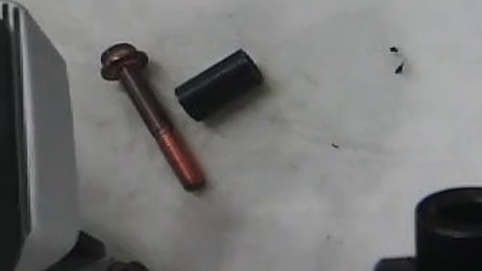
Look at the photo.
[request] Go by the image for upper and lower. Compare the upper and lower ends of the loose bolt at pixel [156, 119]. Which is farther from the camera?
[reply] upper
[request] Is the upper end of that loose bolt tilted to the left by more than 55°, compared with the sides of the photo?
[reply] no
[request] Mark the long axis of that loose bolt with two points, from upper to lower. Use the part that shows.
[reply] [111, 46] and [199, 189]
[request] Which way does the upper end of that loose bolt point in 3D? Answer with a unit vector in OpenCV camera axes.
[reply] x=-0.49, y=-0.80, z=0.34
